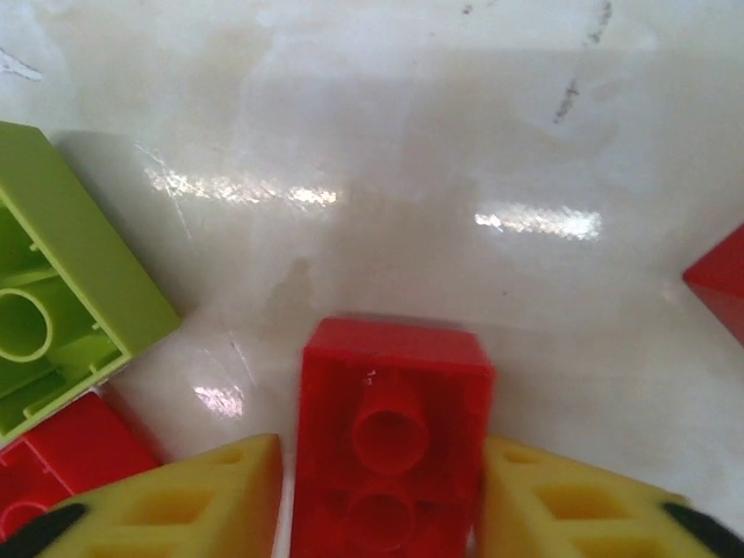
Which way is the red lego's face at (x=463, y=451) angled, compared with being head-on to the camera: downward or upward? down
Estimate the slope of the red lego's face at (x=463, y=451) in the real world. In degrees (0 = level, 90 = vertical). 4°
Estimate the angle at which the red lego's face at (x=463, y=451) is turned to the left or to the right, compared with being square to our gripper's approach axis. 1° left
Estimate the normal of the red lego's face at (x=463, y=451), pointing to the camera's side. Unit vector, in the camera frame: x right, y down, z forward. x=-0.02, y=0.12, z=-0.99
